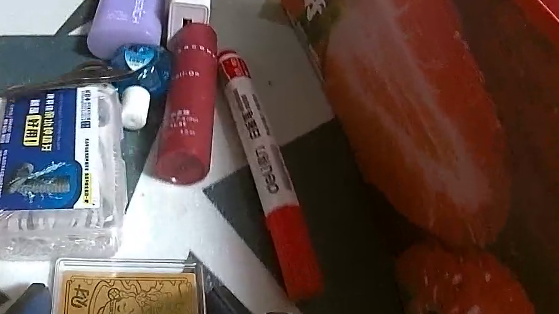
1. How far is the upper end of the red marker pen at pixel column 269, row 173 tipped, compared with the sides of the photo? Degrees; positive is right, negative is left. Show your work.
Ends: upper column 223, row 51; lower column 308, row 298
Result: -19
